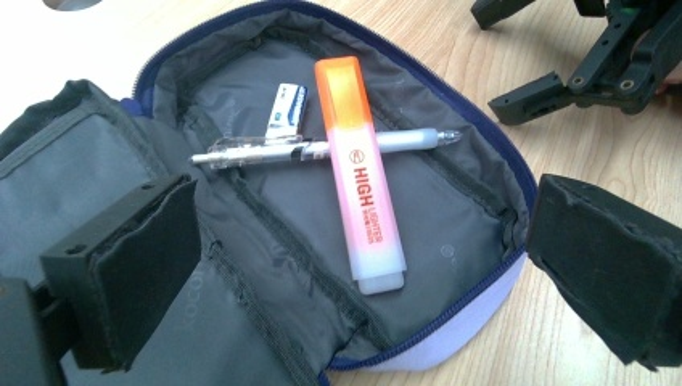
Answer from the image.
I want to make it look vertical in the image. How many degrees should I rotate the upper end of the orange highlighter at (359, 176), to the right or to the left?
turn it 11° right
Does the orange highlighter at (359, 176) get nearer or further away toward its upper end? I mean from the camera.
further away
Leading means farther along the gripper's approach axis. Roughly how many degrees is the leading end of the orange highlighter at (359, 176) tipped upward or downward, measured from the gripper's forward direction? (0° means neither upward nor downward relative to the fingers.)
58° up
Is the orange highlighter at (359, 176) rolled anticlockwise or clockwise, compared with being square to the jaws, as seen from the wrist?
anticlockwise
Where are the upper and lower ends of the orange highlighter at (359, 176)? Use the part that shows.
(336, 57) and (382, 292)
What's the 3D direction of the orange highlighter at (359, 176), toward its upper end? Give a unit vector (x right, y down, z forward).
[-0.17, -0.96, 0.24]
